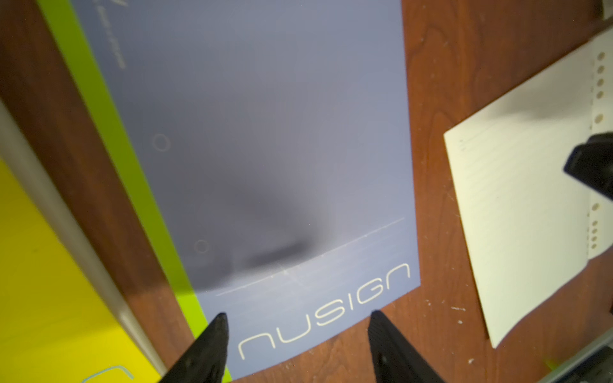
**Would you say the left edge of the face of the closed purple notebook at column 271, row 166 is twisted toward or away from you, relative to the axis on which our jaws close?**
Toward me

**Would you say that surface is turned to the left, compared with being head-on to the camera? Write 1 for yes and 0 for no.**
0

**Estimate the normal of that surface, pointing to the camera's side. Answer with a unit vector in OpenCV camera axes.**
(0.32, 0.22, -0.92)

